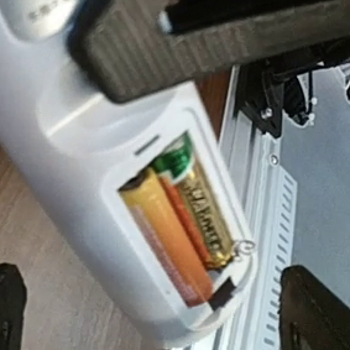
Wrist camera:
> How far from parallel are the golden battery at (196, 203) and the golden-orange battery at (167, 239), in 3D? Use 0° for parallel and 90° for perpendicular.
1 degree
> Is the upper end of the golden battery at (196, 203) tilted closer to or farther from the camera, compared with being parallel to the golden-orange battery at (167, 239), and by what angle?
farther from the camera by 1 degree
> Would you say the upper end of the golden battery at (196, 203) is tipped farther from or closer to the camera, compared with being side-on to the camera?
closer to the camera
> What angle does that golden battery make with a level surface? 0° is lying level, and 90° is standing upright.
16 degrees
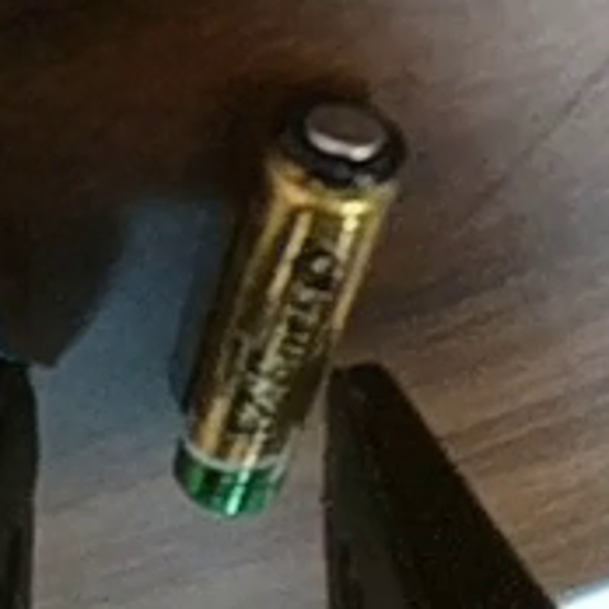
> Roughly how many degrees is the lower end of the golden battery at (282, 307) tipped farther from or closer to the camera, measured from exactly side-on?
farther from the camera by 41 degrees
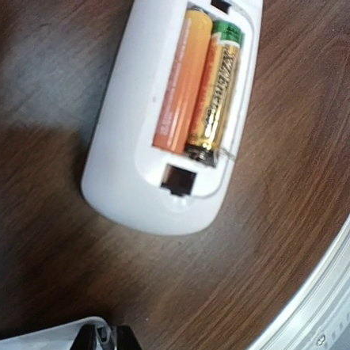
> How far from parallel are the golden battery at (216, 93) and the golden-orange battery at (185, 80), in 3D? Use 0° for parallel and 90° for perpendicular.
1 degree
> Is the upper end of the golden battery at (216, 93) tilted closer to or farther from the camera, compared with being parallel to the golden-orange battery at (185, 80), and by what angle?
closer to the camera by 1 degree
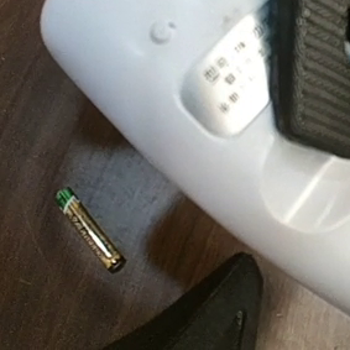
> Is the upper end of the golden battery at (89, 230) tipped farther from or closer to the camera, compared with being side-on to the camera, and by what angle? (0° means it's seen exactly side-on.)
farther from the camera by 10 degrees
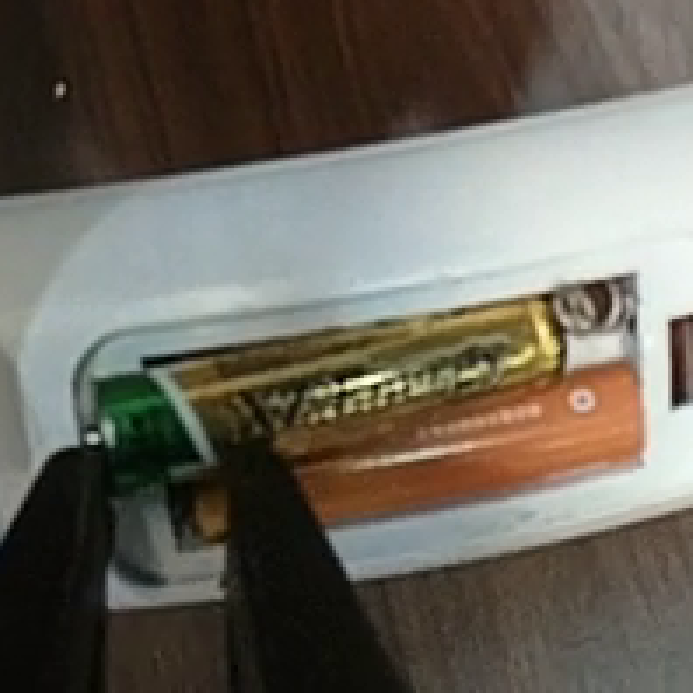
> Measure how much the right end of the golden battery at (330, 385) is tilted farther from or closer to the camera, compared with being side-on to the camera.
farther from the camera by 6 degrees
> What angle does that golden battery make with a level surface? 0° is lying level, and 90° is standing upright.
27 degrees
